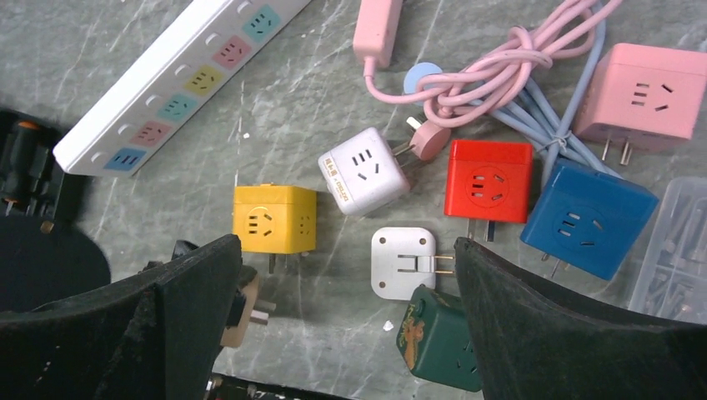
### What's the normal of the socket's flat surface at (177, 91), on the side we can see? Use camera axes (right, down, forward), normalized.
(0.61, 0.78, -0.17)

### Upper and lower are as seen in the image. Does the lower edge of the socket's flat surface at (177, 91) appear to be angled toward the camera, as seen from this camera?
nope

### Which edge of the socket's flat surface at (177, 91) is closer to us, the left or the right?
left

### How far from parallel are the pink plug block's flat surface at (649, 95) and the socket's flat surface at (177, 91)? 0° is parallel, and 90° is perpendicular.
88 degrees

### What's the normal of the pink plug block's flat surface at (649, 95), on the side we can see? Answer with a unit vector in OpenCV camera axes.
(-0.28, -0.05, -0.96)

